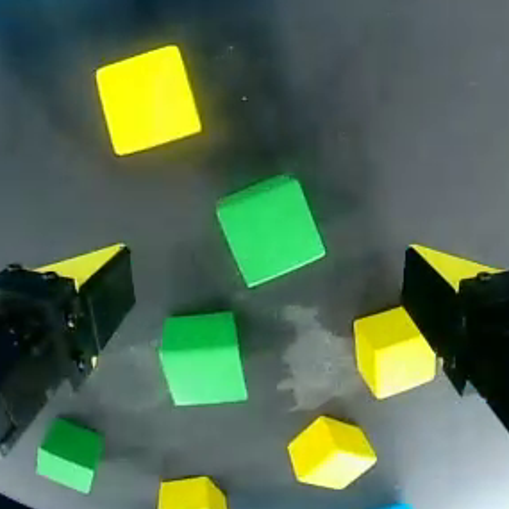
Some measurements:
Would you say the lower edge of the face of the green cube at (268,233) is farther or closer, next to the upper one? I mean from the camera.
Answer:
Farther.
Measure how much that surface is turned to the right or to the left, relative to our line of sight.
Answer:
6 degrees to the right.
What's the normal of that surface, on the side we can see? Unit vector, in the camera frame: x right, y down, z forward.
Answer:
[0.07, 0.28, -0.96]
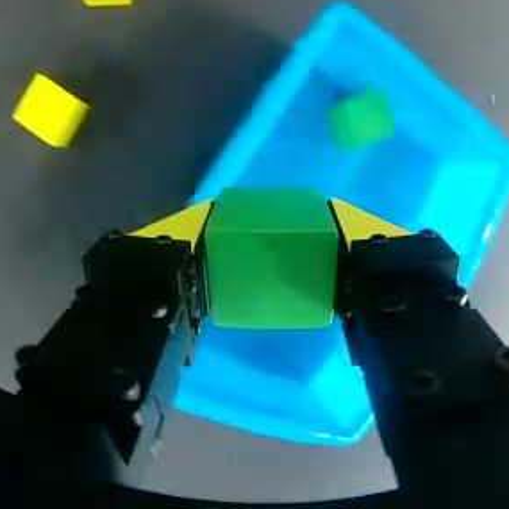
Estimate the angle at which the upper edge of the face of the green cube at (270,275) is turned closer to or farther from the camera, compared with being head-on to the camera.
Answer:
29 degrees closer to the camera.
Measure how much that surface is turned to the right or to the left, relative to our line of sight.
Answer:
2 degrees to the left.
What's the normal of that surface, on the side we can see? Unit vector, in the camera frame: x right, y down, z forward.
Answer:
[-0.07, 0.43, -0.90]
